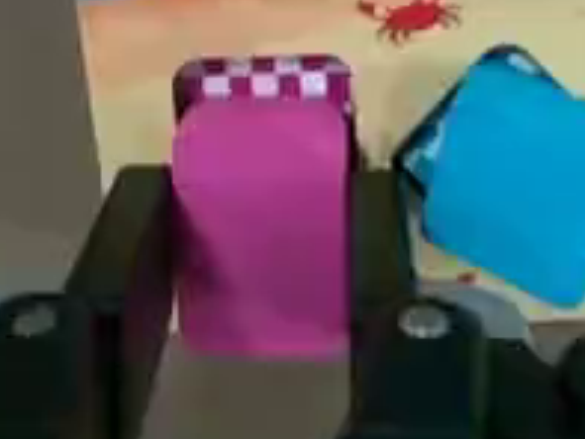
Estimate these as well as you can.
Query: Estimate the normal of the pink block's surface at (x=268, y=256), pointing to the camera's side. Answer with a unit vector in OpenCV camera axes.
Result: [0.00, 0.40, -0.92]
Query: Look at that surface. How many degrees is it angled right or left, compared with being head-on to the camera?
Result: left by 1 degree
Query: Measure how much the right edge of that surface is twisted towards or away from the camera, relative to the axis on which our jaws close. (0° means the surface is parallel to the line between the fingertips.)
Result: away from the camera by 2 degrees
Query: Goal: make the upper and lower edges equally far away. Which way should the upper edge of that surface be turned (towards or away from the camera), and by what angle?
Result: turn it away from the camera by 25 degrees
